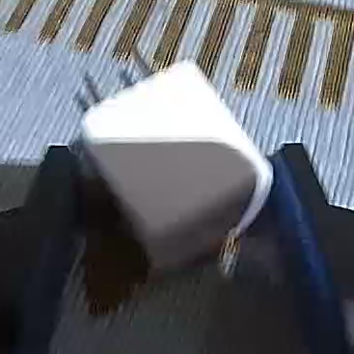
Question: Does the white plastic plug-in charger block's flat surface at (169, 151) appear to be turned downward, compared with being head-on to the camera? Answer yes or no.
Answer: no

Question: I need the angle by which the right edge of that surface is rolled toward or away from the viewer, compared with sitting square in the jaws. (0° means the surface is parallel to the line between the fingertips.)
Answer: toward by 6°

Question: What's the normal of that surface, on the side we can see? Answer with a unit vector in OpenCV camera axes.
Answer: (-0.08, -0.25, -0.96)

